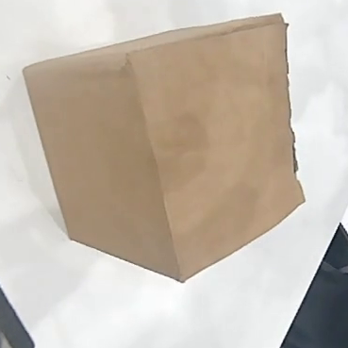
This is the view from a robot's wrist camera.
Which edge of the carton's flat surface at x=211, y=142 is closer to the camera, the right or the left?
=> the left edge
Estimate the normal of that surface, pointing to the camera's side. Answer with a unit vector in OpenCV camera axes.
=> (0.62, 0.11, -0.78)
